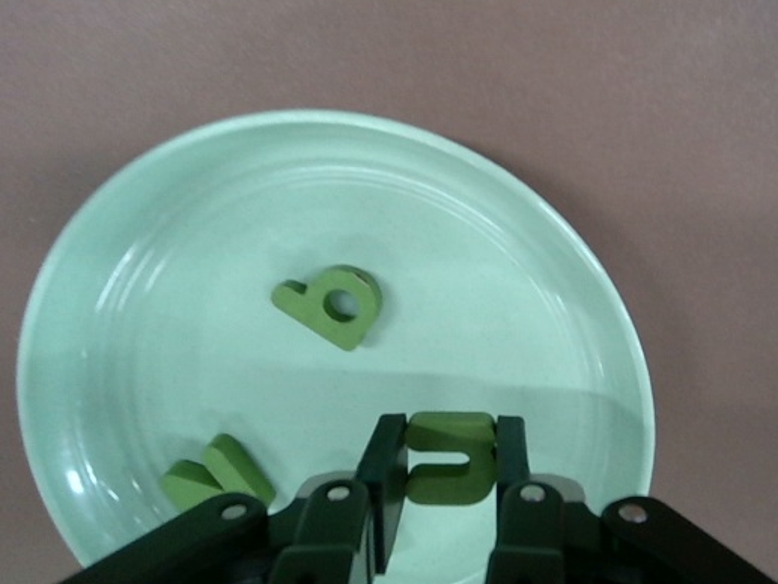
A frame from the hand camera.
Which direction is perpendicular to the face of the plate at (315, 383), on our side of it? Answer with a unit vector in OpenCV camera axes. x=-0.23, y=0.31, z=-0.92
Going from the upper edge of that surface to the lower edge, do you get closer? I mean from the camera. No
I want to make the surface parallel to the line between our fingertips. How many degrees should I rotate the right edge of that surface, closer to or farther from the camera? Turn it farther from the camera by 4 degrees
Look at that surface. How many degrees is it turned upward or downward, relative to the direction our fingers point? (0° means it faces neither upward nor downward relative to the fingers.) Down by 9 degrees
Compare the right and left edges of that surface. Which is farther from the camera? Left
